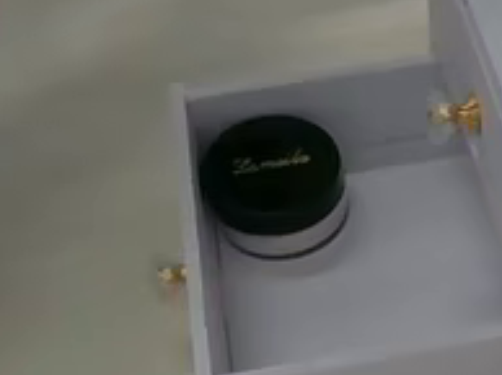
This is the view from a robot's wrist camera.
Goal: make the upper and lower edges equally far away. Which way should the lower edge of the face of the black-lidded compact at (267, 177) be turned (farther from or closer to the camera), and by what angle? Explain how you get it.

Normal (right, down, forward): x=-0.14, y=-0.64, z=-0.76
Result: turn it 40° farther from the camera

